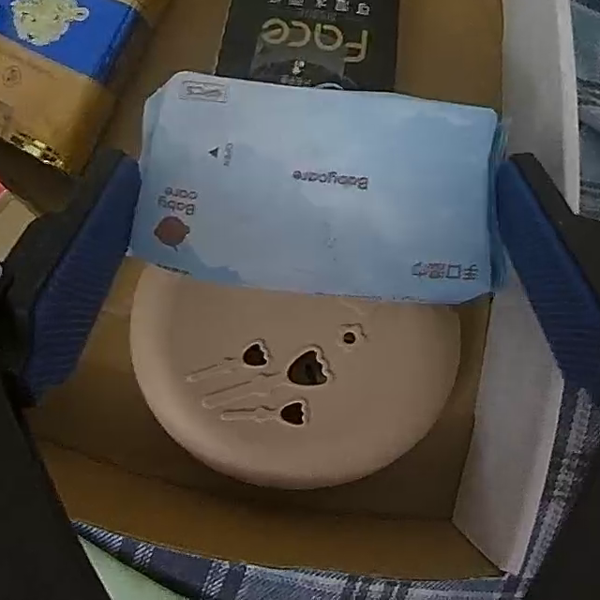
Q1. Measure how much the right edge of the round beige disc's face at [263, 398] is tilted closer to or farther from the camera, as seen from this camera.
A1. 5° closer

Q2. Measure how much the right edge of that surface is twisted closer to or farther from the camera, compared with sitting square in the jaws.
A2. 1° closer

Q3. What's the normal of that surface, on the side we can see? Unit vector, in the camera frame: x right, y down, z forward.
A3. (-0.03, -0.05, -1.00)

